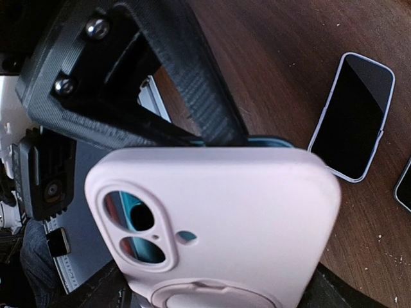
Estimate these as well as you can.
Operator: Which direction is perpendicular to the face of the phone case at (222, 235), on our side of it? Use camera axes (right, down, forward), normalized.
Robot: (-0.16, 0.39, -0.91)
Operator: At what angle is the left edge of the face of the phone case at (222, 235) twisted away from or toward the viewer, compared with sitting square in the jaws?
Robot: 8 deg away from the viewer.
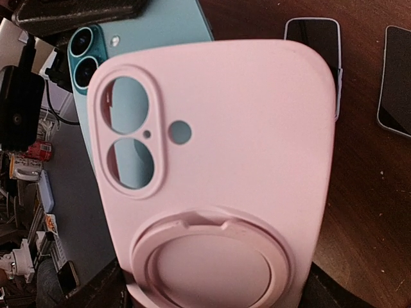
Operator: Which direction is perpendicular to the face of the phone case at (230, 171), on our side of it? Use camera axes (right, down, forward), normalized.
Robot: (-0.14, 0.21, -0.97)
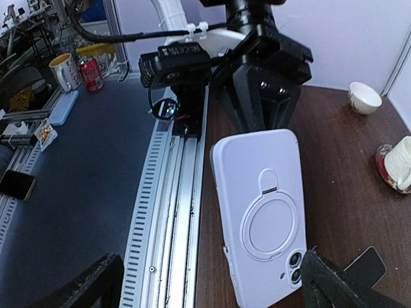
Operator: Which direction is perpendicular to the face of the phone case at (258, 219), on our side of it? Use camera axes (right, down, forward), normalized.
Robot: (0.36, -0.05, -0.93)
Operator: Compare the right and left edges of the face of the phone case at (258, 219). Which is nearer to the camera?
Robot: The left edge.
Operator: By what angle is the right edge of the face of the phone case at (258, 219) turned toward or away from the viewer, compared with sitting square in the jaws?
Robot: 23 deg away from the viewer.
